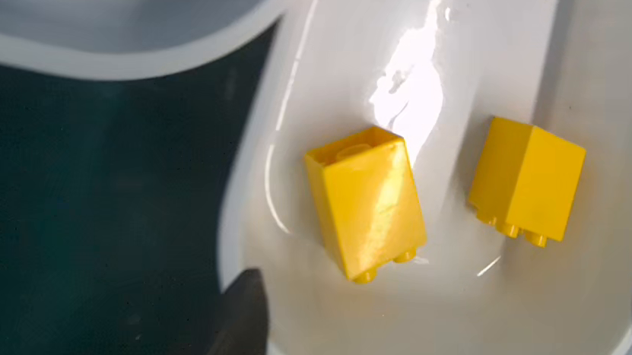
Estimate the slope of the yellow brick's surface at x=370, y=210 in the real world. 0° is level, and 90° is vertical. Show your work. Normal (right, down, forward): [0.23, 0.24, -0.94]
Up: [0.25, 0.25, -0.94]
Result: 1°
